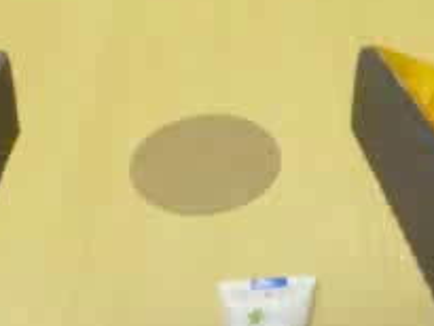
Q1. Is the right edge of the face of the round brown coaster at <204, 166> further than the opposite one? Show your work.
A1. Normal (right, down, forward): x=-0.18, y=-0.60, z=-0.77
Result: Nope

